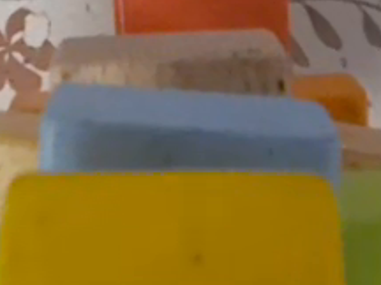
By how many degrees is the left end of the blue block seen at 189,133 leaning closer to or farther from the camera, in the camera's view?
8° farther

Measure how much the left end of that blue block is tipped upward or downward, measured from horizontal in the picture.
2° up

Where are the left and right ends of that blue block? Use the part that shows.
39,129 and 339,138

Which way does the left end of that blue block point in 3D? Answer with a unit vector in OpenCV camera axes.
x=-0.99, y=-0.03, z=0.13

